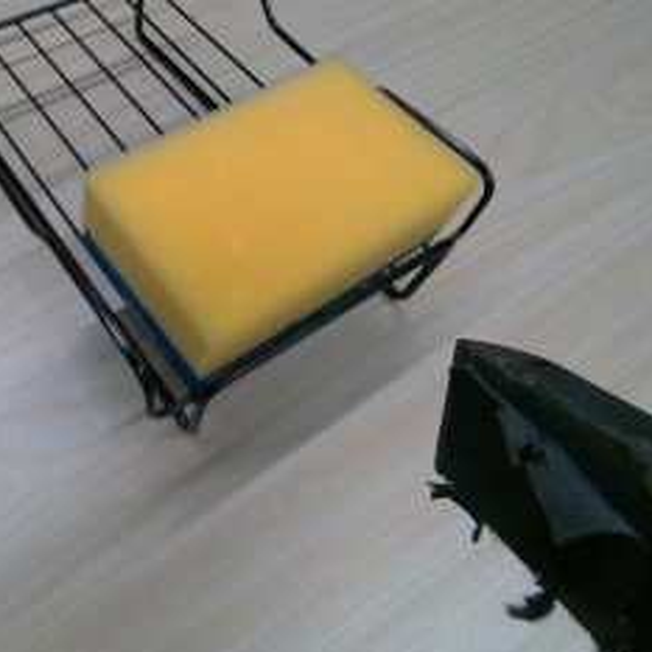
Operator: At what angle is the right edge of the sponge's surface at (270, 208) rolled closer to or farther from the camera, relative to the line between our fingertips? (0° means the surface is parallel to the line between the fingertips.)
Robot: 2 degrees farther from the camera
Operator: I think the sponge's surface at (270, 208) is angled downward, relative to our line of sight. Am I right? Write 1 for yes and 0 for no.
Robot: 0
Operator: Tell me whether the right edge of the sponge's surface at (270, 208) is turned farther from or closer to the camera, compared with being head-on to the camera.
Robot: farther from the camera
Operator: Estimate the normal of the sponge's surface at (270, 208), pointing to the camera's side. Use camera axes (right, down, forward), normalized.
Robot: [0.31, -0.45, -0.84]
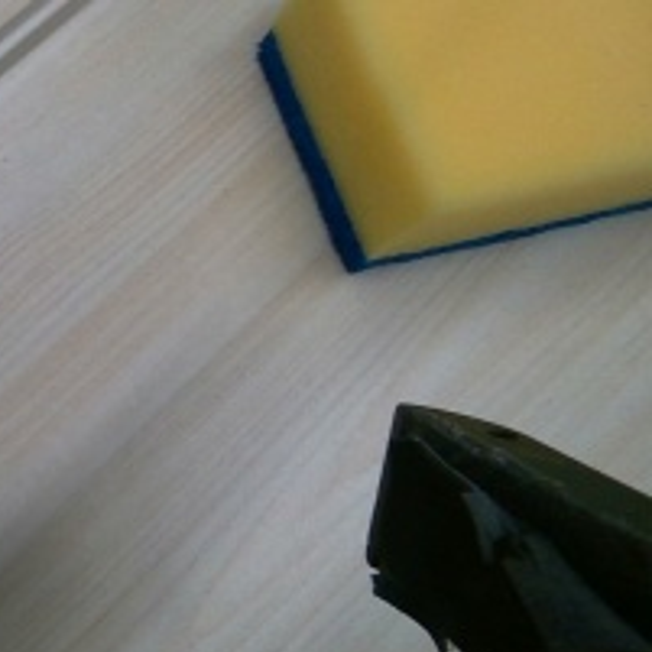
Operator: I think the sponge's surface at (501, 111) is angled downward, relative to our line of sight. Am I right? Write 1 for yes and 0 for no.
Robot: 0
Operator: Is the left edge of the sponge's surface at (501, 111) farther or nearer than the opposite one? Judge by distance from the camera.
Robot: nearer
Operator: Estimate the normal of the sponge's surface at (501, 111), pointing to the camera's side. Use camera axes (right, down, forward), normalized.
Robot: [0.46, -0.28, -0.84]
